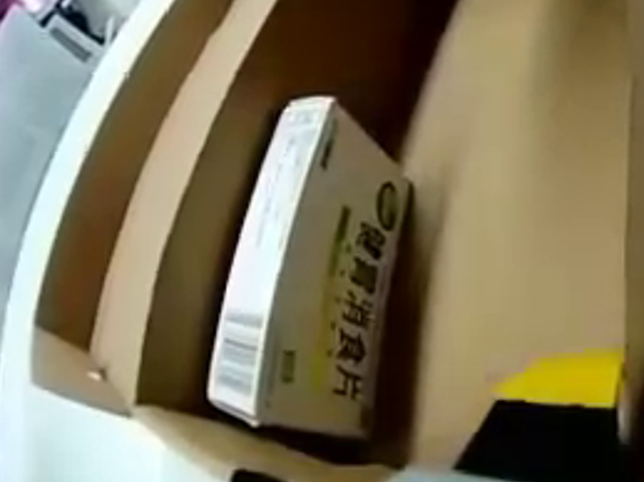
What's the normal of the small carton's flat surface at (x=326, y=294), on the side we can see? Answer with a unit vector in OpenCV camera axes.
x=0.71, y=0.03, z=-0.70
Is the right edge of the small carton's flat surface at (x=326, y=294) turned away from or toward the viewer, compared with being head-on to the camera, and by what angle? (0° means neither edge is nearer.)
away from the viewer by 46 degrees
